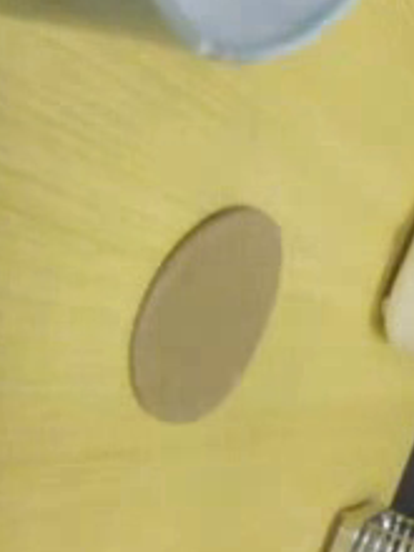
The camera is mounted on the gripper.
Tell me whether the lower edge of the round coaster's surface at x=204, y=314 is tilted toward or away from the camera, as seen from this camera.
away
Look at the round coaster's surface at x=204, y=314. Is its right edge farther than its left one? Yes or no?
yes
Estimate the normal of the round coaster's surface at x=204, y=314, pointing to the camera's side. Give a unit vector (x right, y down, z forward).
x=0.73, y=0.33, z=-0.59
